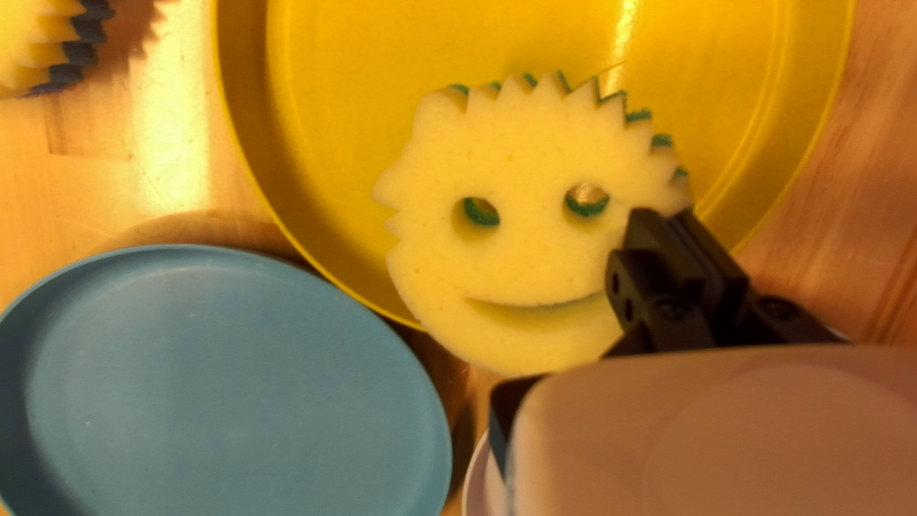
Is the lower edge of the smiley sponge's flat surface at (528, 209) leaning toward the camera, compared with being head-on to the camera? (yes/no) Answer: No
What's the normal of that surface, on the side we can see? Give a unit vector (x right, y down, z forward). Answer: [-0.11, 0.35, -0.93]
